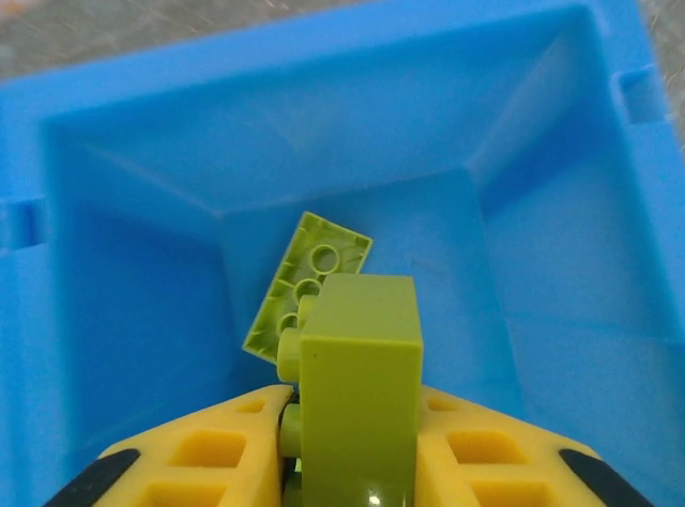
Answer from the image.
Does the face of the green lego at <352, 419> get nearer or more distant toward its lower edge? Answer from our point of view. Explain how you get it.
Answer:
Normal (right, down, forward): [-0.12, 0.24, -0.96]
Result: more distant
